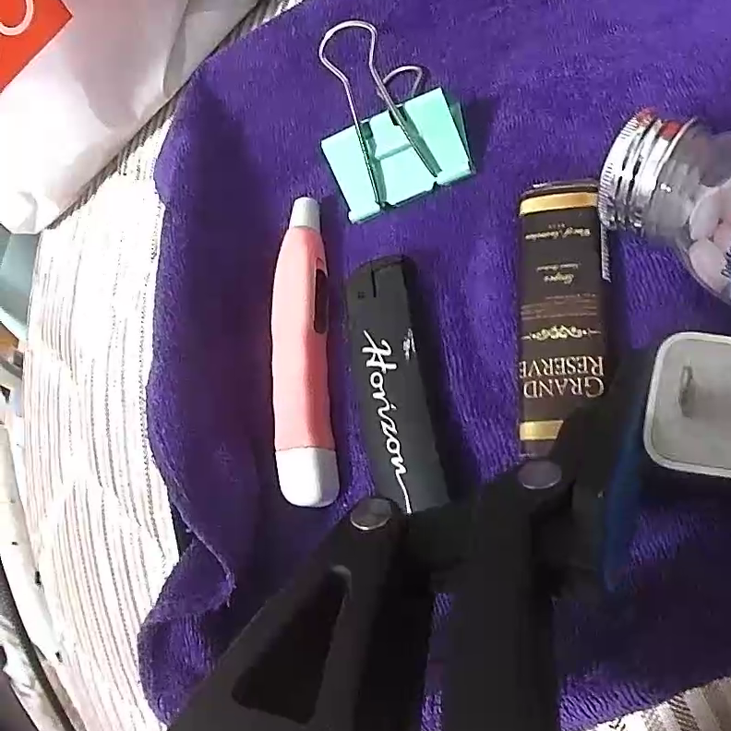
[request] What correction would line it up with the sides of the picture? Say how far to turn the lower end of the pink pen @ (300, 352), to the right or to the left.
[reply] Turn it 1° left.
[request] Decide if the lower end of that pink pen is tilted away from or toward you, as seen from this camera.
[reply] Toward.
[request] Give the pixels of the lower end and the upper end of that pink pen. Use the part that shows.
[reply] (312, 507) and (308, 197)
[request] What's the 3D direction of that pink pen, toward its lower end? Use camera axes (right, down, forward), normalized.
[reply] (0.03, 0.96, -0.29)
